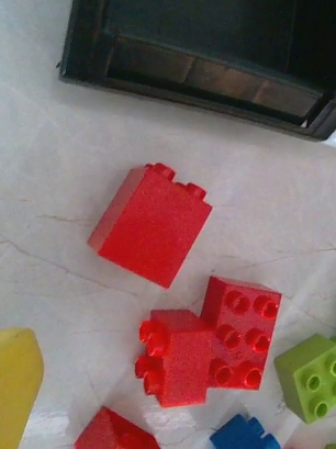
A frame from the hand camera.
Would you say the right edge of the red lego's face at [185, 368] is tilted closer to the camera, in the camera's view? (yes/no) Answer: no
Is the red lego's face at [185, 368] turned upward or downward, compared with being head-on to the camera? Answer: down
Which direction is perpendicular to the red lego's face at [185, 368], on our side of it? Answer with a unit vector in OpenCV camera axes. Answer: [0.28, 0.10, -0.96]
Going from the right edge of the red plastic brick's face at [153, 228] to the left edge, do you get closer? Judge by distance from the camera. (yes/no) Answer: yes
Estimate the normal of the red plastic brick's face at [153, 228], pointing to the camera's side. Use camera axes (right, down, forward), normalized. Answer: [0.28, 0.10, -0.95]
